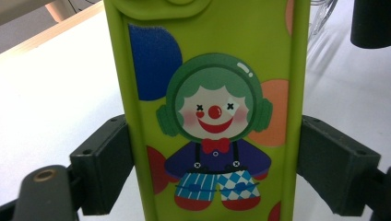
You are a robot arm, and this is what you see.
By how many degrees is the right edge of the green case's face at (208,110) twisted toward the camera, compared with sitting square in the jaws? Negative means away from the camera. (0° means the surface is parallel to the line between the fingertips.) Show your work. Normal (right, down, forward): x=0.01, y=0.21, z=-0.98
Line between the fingertips: x=1.00, y=0.00, z=0.00
Result: 0
